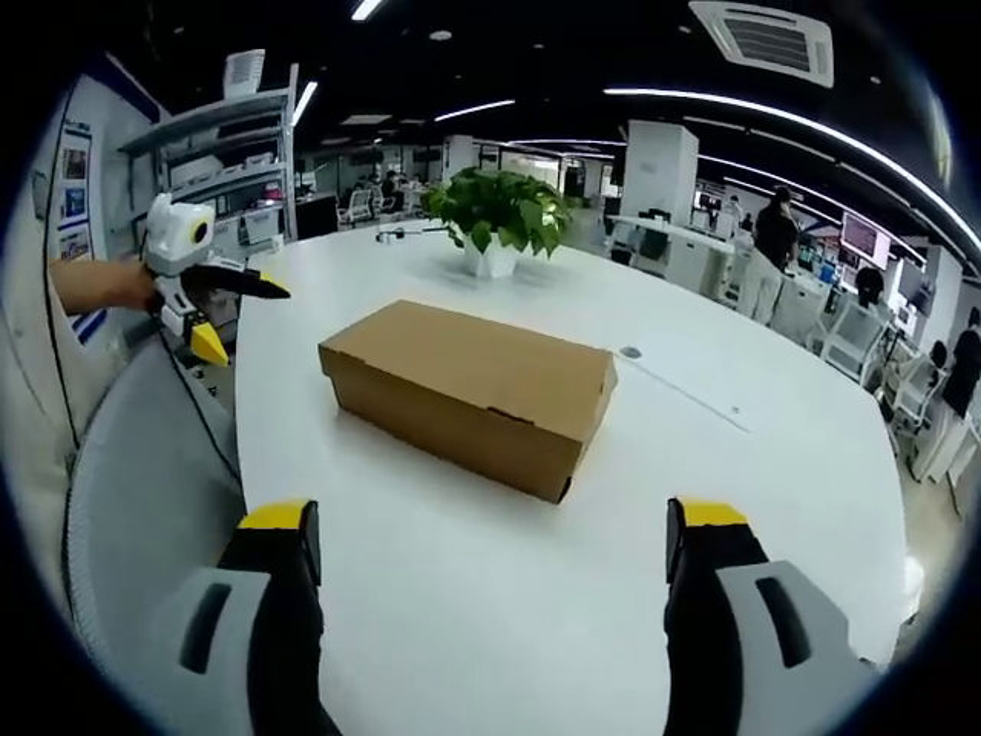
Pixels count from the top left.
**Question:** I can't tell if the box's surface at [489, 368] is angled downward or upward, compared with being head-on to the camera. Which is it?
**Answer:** Up.

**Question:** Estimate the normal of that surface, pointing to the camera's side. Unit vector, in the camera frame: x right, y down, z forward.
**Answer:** x=0.04, y=-0.84, z=-0.55

